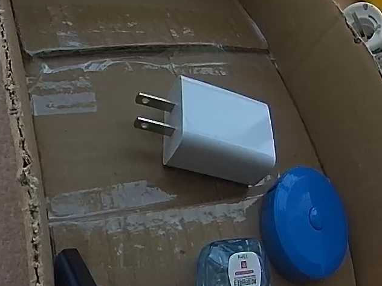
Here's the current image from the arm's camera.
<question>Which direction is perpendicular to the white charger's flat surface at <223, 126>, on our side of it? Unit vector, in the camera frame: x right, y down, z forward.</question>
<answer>x=0.41, y=-0.51, z=-0.76</answer>
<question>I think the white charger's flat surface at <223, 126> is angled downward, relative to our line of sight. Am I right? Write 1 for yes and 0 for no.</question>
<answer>0</answer>
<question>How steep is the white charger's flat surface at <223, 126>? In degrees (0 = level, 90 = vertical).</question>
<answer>0°</answer>
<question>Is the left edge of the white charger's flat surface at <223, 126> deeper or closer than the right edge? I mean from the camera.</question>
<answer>closer</answer>
